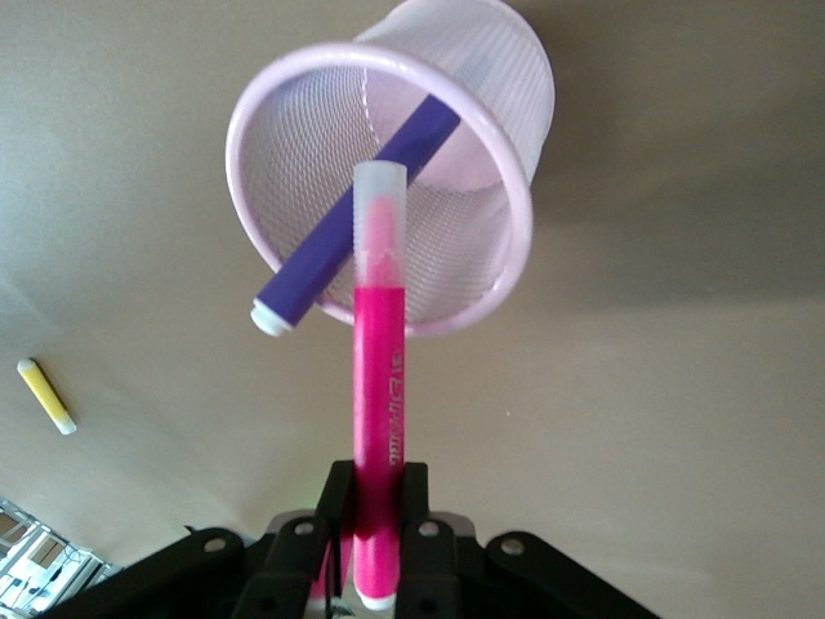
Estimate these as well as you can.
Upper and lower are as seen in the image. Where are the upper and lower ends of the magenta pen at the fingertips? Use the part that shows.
(381,161) and (377,609)
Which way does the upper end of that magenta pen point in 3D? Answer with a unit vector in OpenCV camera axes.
[0.01, -1.00, -0.06]
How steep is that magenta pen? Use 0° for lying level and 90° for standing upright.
37°
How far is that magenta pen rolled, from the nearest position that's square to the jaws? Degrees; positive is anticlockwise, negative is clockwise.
-2
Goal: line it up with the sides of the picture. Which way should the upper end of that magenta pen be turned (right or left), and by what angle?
Turn it 1° left
